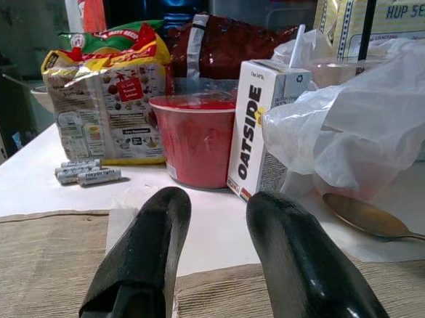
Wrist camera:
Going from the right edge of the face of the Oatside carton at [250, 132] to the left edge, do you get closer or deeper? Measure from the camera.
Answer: Deeper
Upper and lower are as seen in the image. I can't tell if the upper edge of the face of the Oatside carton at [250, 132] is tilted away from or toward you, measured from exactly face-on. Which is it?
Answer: Toward
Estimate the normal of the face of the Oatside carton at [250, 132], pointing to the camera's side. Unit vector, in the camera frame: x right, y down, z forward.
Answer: x=-0.88, y=0.18, z=-0.45
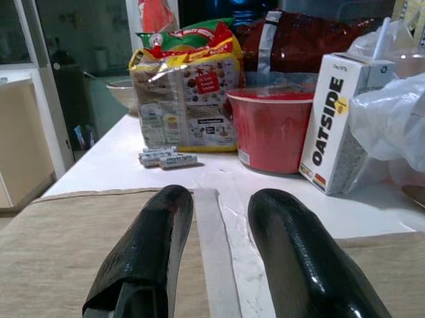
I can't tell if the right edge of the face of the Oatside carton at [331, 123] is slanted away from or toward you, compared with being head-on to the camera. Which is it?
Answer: Toward
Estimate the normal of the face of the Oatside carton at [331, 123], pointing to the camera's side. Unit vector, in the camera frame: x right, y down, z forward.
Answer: x=-0.94, y=0.16, z=-0.31
